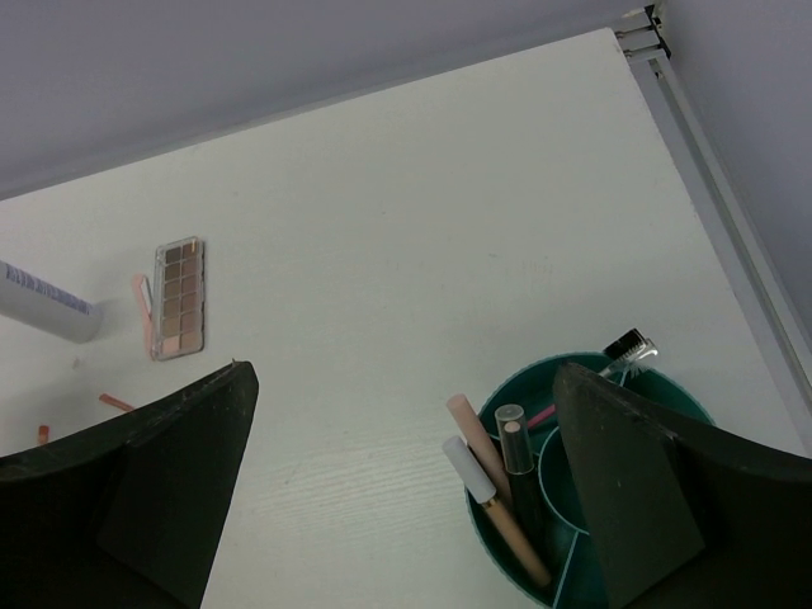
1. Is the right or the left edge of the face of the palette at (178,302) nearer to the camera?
right
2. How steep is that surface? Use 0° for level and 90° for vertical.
1°
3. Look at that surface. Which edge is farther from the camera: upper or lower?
upper
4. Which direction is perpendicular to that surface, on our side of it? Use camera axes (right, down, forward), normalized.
(-0.23, -0.37, -0.90)
